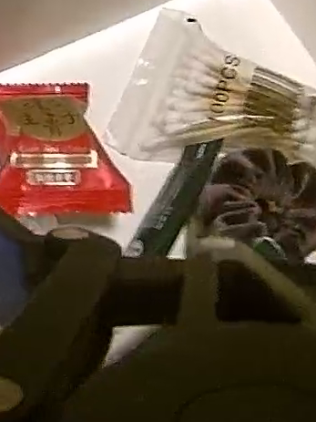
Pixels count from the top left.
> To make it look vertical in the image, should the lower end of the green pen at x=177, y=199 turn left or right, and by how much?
Turn it right by 29 degrees.
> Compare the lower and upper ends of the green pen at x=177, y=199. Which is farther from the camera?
Upper.
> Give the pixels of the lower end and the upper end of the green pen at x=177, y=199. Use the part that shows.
x=141, y=261 and x=211, y=135
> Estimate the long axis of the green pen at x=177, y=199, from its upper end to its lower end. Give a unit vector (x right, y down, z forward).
[-0.47, 0.80, -0.38]
